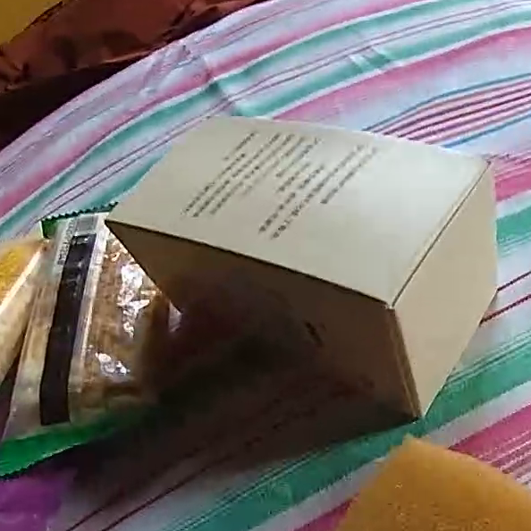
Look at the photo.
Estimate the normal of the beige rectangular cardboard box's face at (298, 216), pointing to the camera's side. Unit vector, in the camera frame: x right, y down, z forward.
x=-0.34, y=-0.64, z=-0.69
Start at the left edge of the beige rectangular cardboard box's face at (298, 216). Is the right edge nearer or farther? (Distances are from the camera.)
Nearer
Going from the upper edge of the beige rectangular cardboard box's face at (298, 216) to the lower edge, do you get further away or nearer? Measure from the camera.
Nearer
